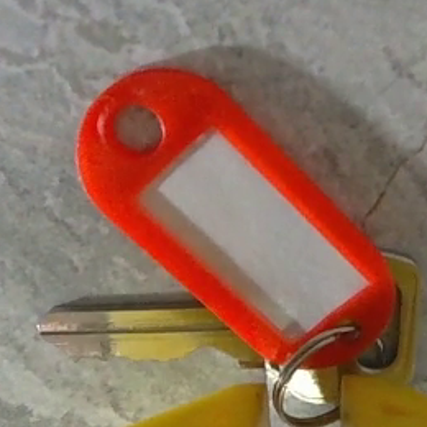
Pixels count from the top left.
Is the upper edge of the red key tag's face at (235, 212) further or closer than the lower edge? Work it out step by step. Normal (right, down, forward): (-0.05, 0.38, -0.92)
Result: closer
